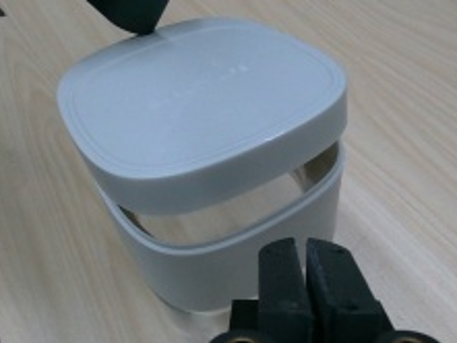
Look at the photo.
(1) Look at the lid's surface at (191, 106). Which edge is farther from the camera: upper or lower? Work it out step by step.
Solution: Normal (right, down, forward): x=-0.18, y=-0.76, z=-0.62
Result: Upper
